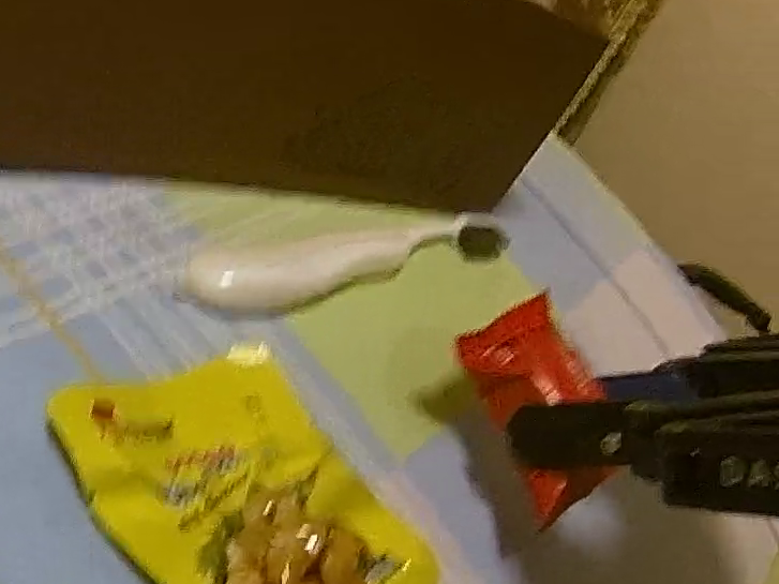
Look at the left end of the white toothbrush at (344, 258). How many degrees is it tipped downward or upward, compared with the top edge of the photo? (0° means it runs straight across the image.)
Down by 14 degrees

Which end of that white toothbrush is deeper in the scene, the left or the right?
Right

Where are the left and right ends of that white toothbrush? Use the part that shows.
(186, 300) and (500, 219)

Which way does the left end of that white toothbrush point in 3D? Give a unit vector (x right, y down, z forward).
(-0.61, 0.19, -0.77)

